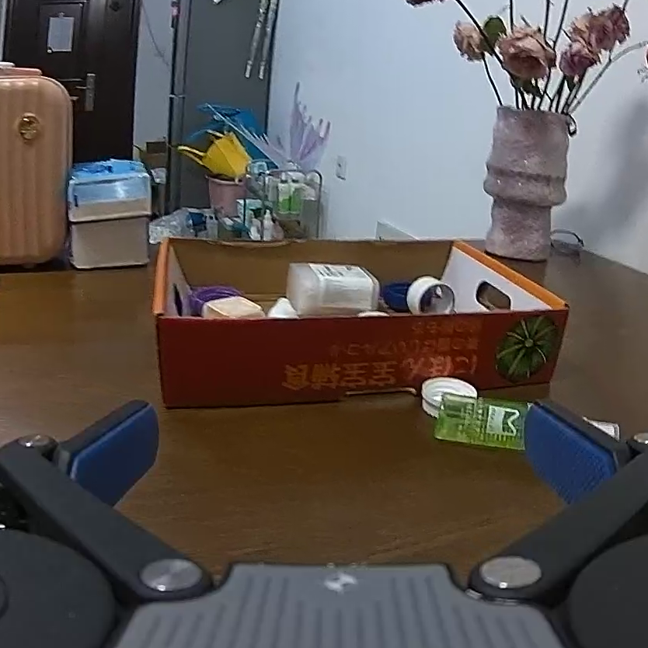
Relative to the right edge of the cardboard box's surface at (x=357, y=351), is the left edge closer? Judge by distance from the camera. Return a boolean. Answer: true
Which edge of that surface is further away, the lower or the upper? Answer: the lower edge
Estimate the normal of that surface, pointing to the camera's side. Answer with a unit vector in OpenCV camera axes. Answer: x=0.24, y=0.41, z=-0.88
